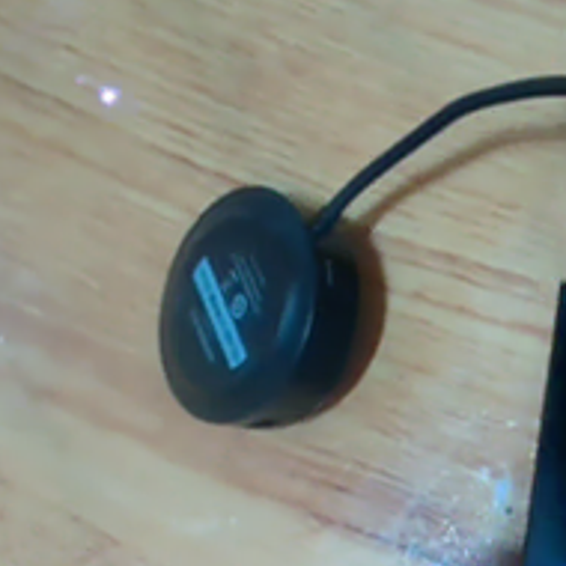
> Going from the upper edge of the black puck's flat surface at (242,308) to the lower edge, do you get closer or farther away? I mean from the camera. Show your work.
Normal (right, down, forward): (-0.65, -0.20, -0.74)
Result: Closer
